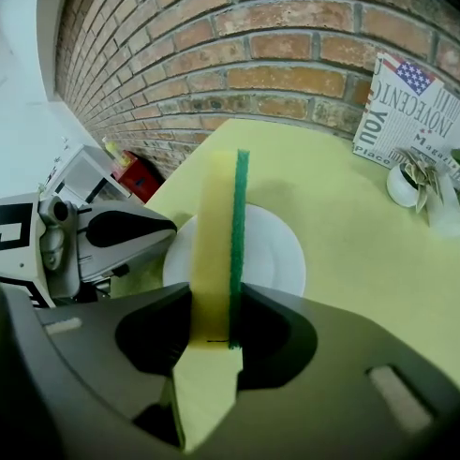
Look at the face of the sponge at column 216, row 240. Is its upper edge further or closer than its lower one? further
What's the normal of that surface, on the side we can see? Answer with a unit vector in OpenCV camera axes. x=0.06, y=-0.33, z=-0.94
